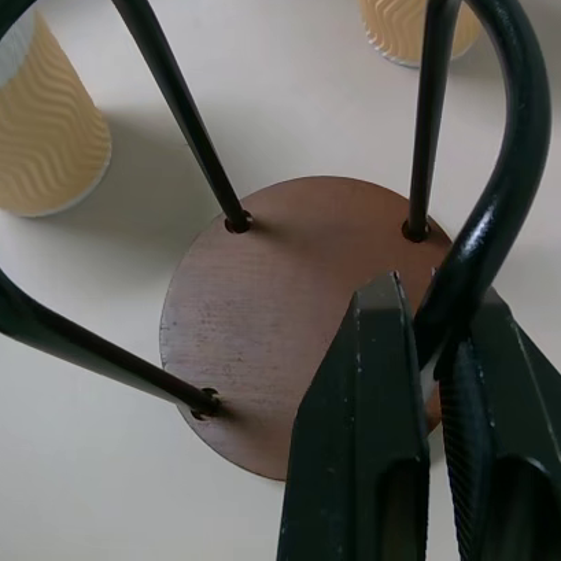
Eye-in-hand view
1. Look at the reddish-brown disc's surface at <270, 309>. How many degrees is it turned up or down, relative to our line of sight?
Up by 17 degrees.
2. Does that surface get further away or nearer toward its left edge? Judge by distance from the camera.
Further away.
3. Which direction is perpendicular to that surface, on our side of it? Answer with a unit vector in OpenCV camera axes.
[-0.17, -0.33, -0.93]
